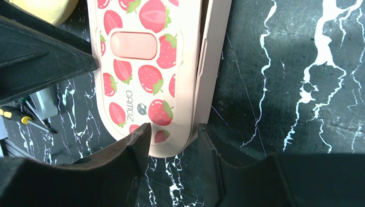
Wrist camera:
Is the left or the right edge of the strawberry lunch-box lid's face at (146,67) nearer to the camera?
The right edge.
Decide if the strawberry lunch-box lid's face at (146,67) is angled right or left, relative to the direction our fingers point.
Left.
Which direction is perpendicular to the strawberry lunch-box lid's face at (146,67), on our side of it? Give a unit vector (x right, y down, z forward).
[-0.45, 0.26, -0.85]
